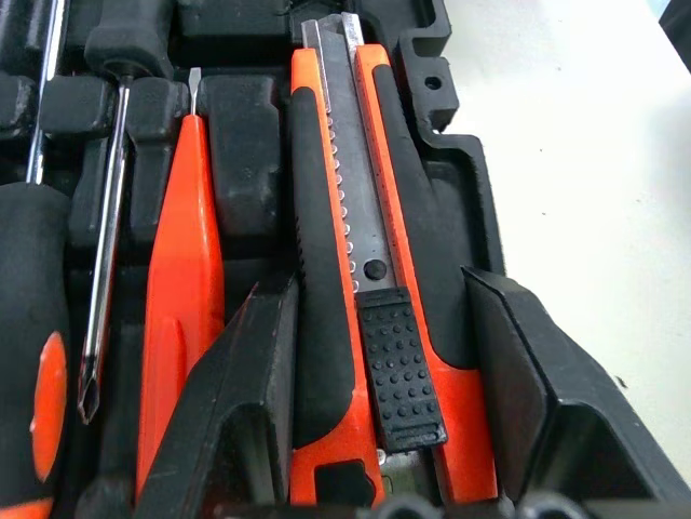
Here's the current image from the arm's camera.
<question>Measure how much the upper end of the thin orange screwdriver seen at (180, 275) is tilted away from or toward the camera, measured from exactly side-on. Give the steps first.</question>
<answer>Ends: upper (206, 70); lower (154, 494)
Axis, lower to upper (right, down, forward): x=-0.06, y=-0.89, z=0.44
Result: 29° away</answer>
